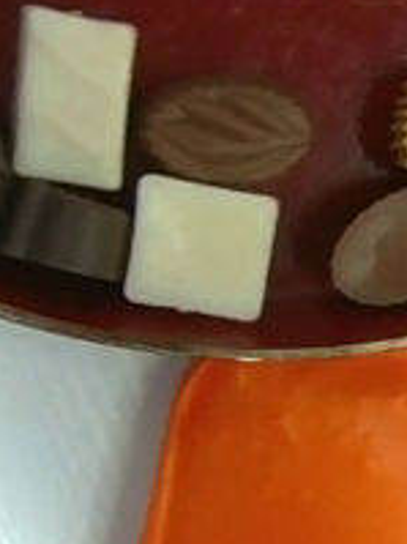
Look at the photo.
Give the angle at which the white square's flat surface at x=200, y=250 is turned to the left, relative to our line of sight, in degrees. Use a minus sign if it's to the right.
-6
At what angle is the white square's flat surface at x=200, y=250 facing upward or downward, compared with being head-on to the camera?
5° down
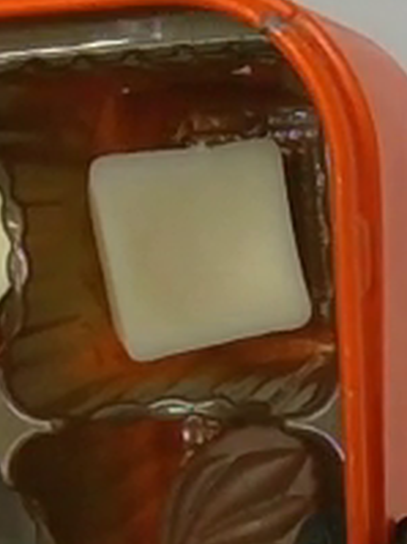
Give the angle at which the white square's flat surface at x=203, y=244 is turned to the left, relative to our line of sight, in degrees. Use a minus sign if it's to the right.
2
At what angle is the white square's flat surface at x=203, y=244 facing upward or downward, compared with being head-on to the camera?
2° down
